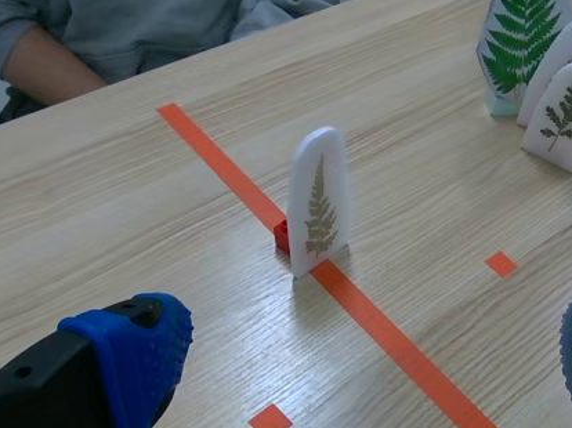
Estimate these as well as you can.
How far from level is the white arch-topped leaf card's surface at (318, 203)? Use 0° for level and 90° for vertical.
85°
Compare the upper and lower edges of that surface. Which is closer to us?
the upper edge
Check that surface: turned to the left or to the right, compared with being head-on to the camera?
to the right
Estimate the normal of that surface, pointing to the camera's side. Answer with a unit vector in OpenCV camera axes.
[0.66, 0.46, -0.59]
